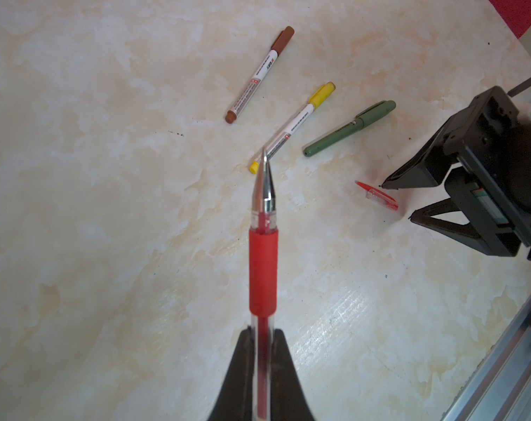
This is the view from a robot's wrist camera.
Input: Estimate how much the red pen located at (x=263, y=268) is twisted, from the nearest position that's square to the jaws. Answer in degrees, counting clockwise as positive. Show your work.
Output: Ends: upper (x=265, y=148); lower (x=261, y=420)
Axis, lower to upper (right, down, forward): [0.02, -0.98, -0.19]
Fingers: [-0.03, -0.46, 0.88]
Result: 1
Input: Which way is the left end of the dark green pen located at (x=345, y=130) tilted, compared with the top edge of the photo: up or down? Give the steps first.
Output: Ends: left (x=304, y=154); right (x=394, y=101)
Result: Down
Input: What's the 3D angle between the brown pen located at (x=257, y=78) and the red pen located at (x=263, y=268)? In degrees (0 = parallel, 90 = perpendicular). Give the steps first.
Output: Ends: lower (x=228, y=122); upper (x=291, y=27)
Axis, upper to lower (right, down, forward): [-0.46, 0.83, -0.33]
Other ends: upper (x=265, y=148); lower (x=261, y=420)
Other axis, lower to upper: [0.02, -0.98, -0.19]
Result: 41 degrees
